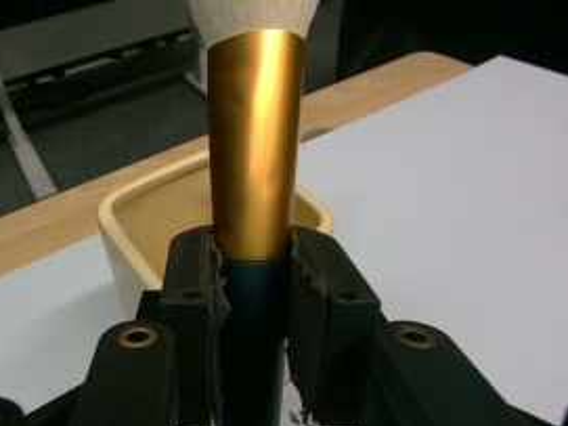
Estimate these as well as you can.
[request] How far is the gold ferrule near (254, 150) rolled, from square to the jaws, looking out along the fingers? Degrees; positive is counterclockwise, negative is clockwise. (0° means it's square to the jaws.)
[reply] -2
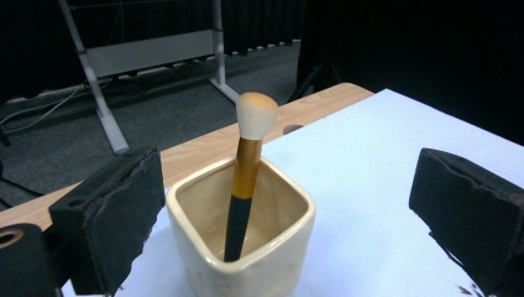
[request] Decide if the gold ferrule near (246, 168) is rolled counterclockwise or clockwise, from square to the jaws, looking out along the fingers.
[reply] Clockwise
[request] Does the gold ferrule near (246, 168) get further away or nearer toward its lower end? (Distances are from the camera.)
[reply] Further away
